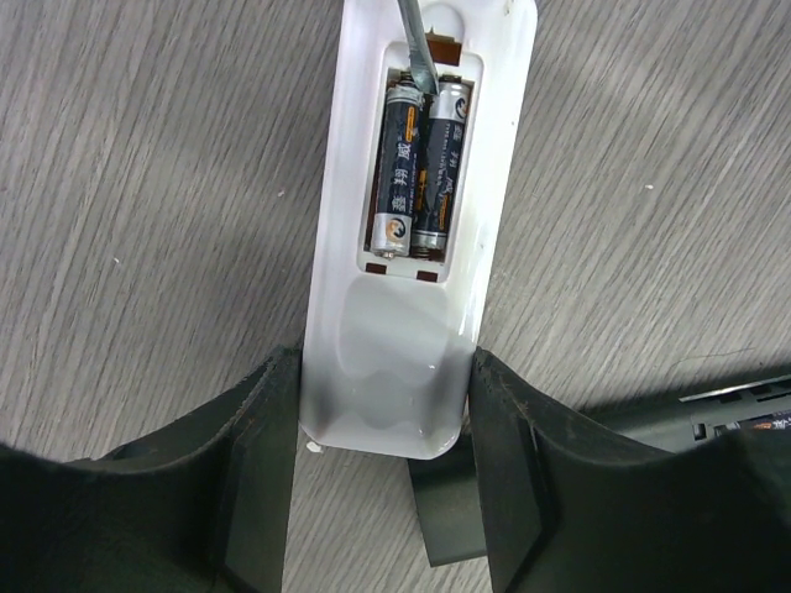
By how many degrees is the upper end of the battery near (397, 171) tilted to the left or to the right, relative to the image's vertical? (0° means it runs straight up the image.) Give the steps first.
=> Ends: upper (405, 78); lower (389, 257)
Result: 5° right
